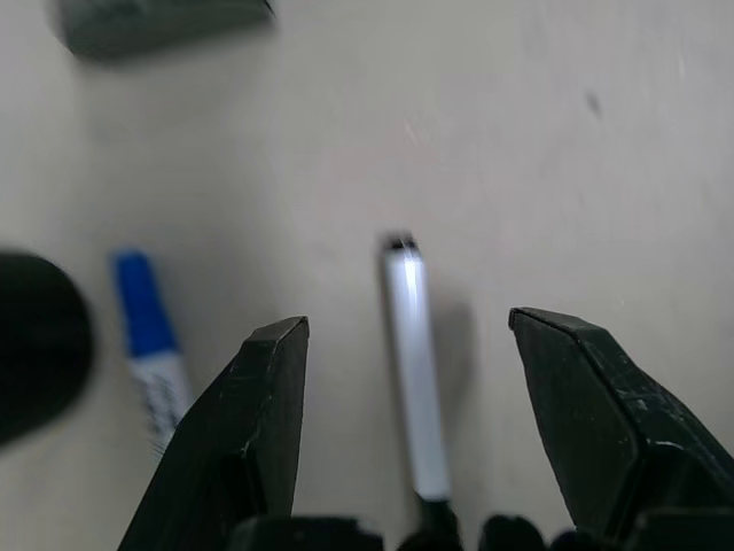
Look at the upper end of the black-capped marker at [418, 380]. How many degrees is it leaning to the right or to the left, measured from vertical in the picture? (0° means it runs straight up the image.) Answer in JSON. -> {"direction": "left", "degrees": 7}
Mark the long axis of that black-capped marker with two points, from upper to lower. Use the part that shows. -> [399, 233] and [440, 549]
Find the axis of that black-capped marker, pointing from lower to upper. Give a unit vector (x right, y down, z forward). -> (-0.13, -0.99, -0.02)
